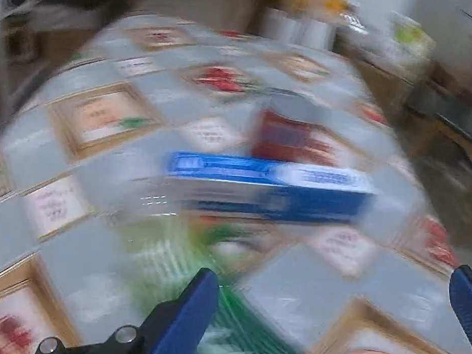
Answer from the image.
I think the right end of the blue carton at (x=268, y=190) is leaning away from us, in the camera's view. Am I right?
Yep.
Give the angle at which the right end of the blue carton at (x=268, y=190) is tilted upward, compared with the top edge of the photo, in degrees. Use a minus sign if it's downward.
-7
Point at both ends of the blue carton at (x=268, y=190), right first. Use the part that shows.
(x=372, y=202) and (x=165, y=178)
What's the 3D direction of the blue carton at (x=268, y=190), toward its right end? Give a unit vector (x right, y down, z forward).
(0.98, 0.12, 0.17)
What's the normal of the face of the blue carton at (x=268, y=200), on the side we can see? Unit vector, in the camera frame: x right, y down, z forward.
(0.07, 0.63, -0.78)
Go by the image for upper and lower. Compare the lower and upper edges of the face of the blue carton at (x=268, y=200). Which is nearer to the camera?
Upper.
